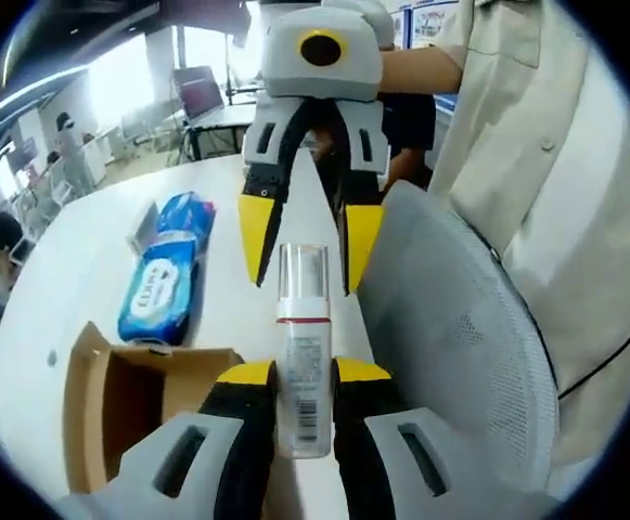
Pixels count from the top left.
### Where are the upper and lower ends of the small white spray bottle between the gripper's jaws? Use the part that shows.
(304, 244) and (304, 458)

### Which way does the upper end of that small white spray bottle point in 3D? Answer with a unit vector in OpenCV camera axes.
[-0.02, -0.92, 0.39]

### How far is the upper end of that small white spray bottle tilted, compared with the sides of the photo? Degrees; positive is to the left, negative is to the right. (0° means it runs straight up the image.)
0

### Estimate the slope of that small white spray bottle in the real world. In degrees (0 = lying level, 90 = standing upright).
19 degrees

